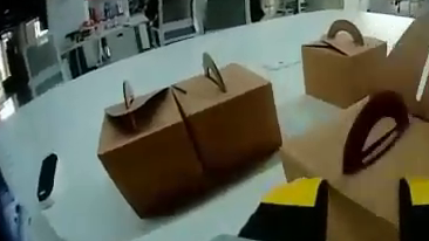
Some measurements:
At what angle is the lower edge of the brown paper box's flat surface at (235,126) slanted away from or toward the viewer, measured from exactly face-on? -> 26° away from the viewer
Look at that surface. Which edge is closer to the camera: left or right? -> the left edge
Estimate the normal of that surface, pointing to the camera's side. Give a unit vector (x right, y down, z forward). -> (0.34, 0.39, -0.86)
